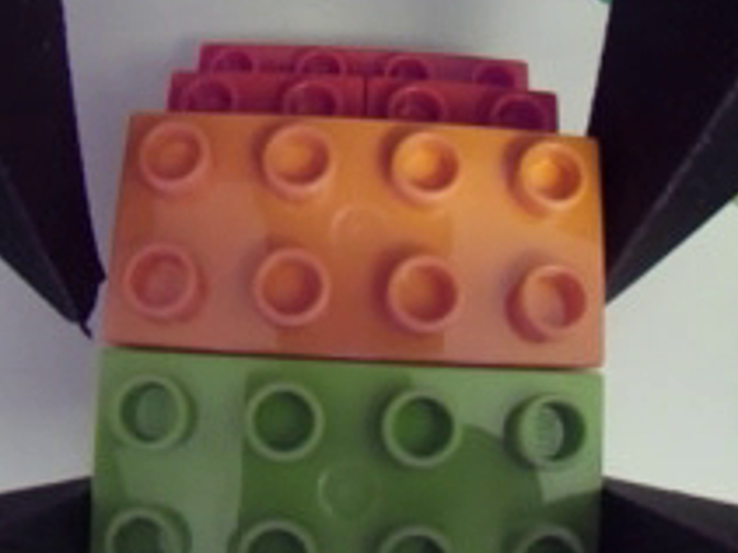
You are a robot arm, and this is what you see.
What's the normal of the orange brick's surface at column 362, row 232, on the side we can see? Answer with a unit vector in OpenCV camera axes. [0.06, -0.25, -0.97]
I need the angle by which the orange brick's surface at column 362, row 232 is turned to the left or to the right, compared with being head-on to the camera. Right by 3°.
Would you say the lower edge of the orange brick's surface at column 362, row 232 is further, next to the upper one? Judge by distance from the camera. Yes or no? No.
